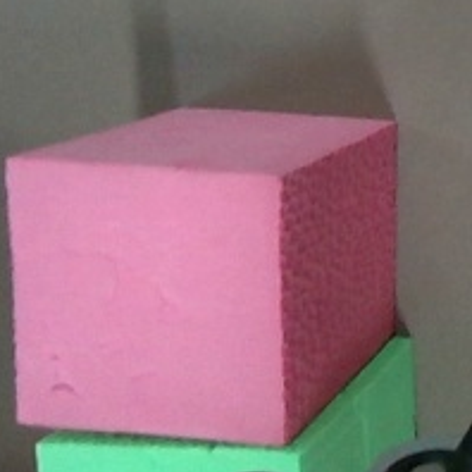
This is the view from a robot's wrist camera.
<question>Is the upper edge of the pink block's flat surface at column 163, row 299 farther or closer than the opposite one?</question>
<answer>closer</answer>
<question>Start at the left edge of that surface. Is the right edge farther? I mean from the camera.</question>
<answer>no</answer>
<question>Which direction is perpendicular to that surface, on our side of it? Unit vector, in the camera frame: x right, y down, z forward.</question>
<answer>(-0.50, 0.28, -0.82)</answer>
